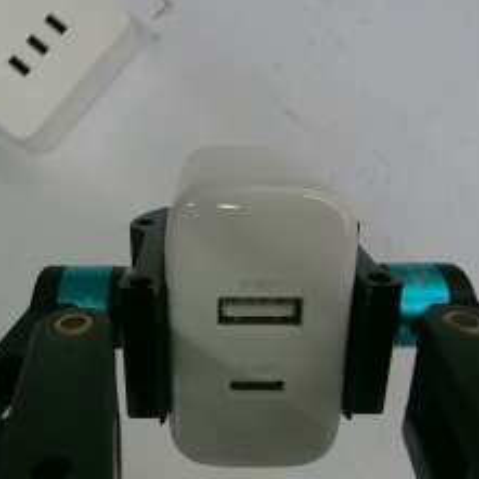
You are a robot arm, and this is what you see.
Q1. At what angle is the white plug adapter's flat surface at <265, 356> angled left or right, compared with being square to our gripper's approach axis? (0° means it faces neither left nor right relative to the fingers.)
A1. Left by 2°.

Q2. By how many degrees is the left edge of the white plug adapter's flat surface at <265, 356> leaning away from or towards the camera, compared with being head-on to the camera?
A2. Towards by 7°.

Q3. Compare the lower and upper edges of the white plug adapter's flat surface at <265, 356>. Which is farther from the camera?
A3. Lower.

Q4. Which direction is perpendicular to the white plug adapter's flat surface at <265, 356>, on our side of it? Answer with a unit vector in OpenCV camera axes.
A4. (0.07, 0.28, -0.96)

